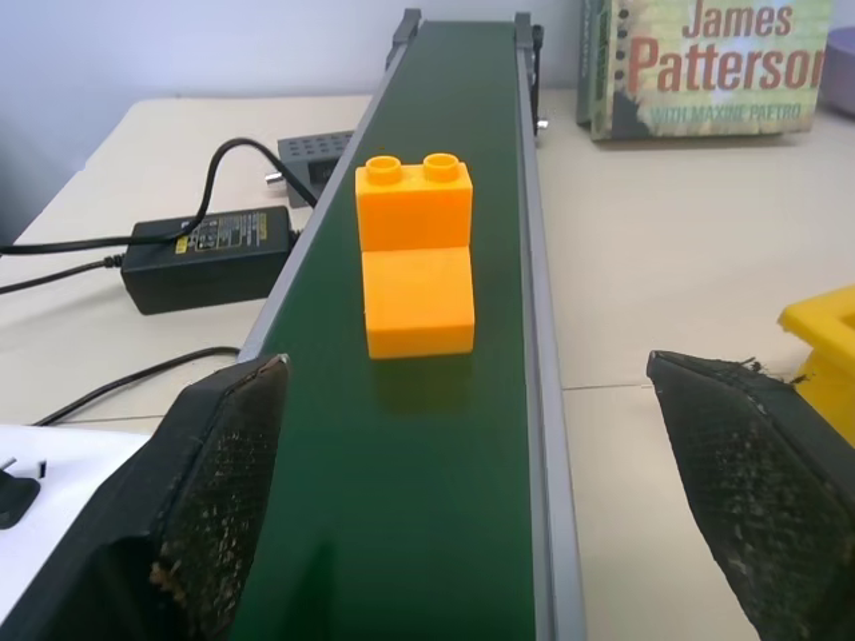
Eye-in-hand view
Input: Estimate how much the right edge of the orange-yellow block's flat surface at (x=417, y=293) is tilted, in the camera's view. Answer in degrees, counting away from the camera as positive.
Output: -1
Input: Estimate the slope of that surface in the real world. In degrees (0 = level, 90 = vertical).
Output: 45 degrees
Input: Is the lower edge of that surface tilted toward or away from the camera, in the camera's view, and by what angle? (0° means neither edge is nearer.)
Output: toward by 6 degrees
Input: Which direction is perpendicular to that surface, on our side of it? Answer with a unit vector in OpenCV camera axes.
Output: [0.00, -0.05, -1.00]
